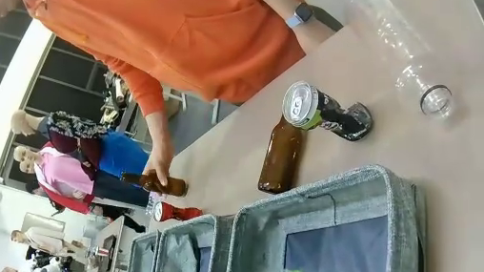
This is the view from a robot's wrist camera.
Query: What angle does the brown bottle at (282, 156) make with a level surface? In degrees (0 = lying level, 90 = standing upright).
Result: 1 degree
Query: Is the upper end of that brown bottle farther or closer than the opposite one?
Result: Farther
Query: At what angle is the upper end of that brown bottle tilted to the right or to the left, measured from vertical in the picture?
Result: 12 degrees to the right
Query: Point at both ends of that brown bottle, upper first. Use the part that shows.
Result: (289, 119) and (273, 194)
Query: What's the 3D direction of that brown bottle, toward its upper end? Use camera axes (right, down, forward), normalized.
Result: (0.22, -0.95, 0.21)
